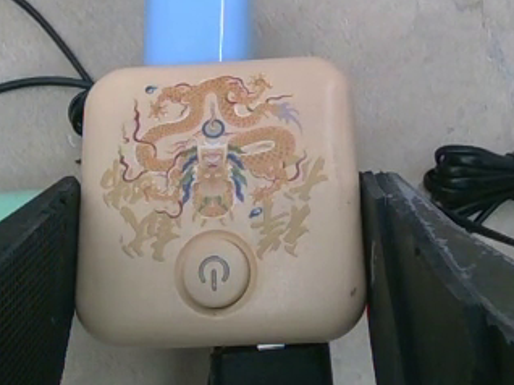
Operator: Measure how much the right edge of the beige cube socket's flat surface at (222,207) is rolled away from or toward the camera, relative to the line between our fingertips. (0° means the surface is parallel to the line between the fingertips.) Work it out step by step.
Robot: Normal (right, down, forward): [-0.07, -0.14, -0.99]
Line between the fingertips: [1.00, 0.01, -0.01]
Result: Toward the camera by 4°
